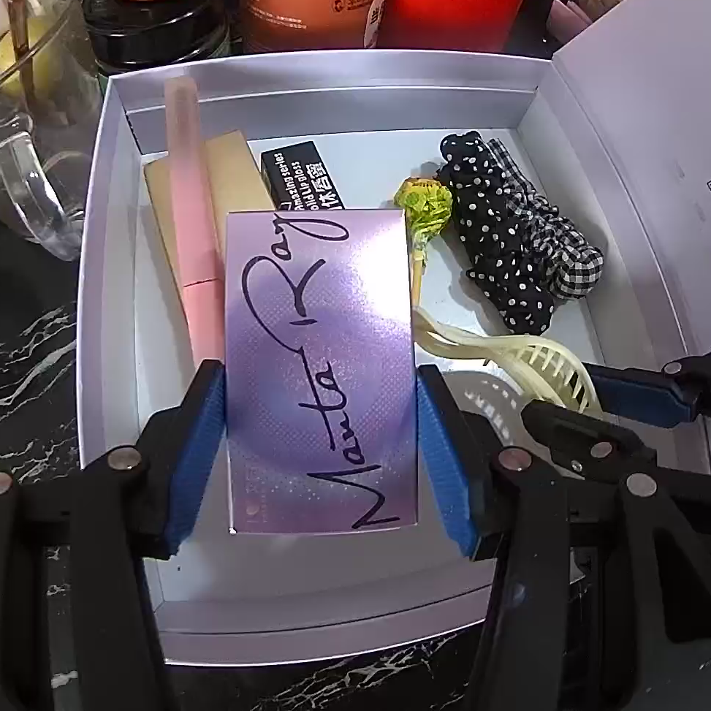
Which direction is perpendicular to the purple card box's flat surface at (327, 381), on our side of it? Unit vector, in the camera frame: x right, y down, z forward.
(0.14, 0.00, -0.99)

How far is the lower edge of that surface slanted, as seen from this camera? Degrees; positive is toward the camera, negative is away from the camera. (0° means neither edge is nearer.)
-3

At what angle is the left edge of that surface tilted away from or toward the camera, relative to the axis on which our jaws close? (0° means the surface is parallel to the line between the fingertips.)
2 degrees toward the camera

